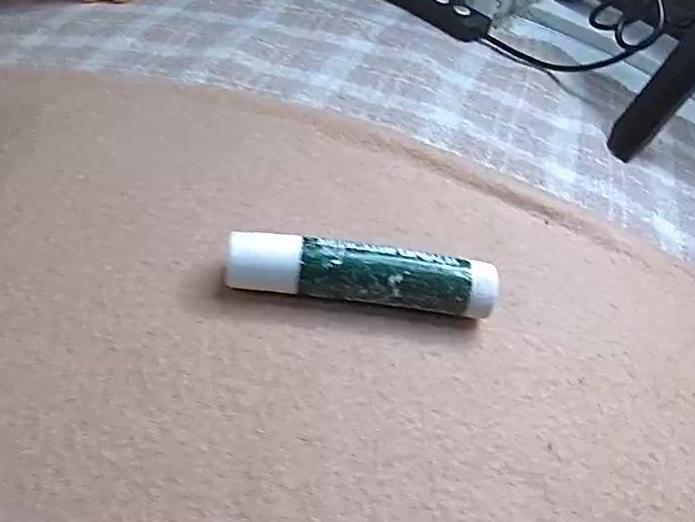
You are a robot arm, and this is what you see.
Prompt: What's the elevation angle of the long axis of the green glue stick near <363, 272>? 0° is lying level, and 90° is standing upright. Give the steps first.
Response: Ends: right <498, 295>; left <226, 258>
Axis, left to right (right, down, forward): x=0.99, y=0.12, z=0.07
Up: x=0.14, y=-0.68, z=-0.72
Result: 0 deg

